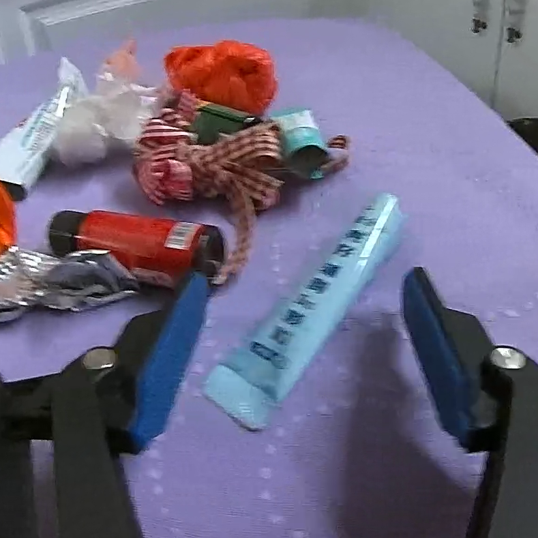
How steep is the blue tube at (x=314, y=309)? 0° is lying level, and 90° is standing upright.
7 degrees.
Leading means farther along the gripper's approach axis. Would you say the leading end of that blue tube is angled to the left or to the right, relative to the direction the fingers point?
To the right.
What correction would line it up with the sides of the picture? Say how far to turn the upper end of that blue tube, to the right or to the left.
Turn it 39 degrees to the left.
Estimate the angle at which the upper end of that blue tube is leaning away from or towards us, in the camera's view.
27 degrees away from us.
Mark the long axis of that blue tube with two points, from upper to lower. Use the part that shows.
(x=399, y=199) and (x=225, y=413)
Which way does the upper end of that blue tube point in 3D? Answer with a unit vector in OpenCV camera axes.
(0.63, -0.67, 0.40)
